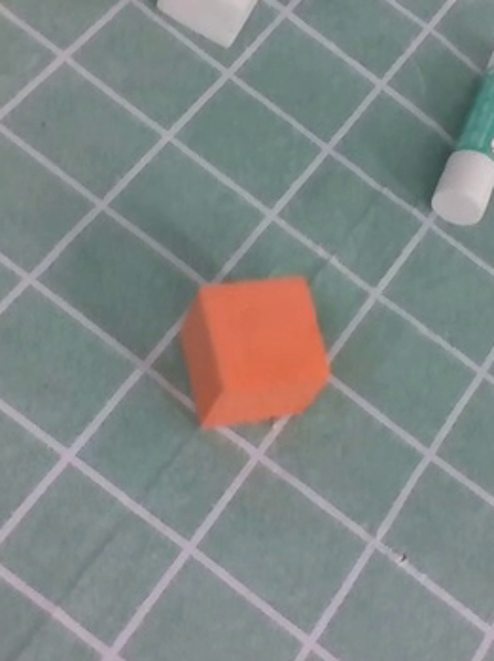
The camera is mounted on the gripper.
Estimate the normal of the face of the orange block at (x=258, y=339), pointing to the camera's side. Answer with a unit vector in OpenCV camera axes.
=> (0.27, -0.36, -0.89)
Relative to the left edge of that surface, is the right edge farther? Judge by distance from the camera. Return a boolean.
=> True
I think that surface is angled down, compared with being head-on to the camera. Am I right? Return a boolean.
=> False
